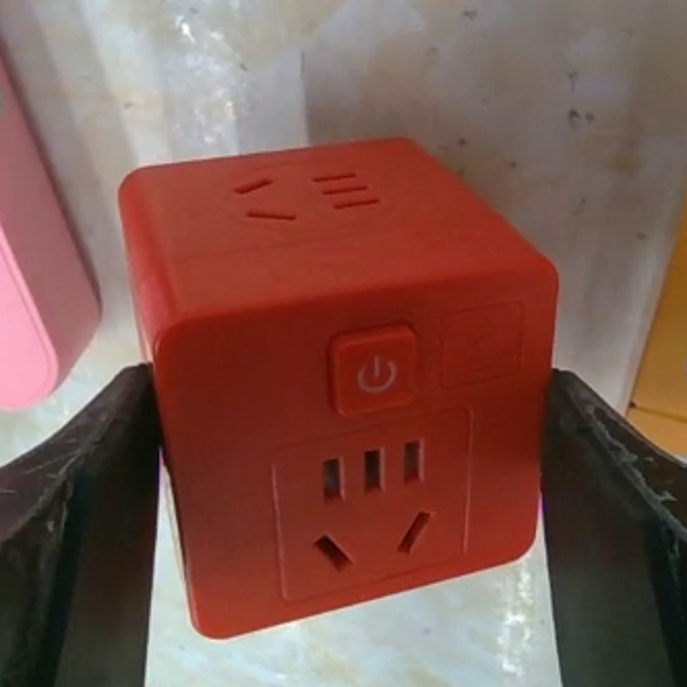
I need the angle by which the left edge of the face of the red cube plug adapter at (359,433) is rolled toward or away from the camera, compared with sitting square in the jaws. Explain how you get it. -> Normal (right, down, forward): (0.25, 0.47, -0.84)
Line between the fingertips: (1.00, 0.01, -0.04)
Result: 16° toward the camera
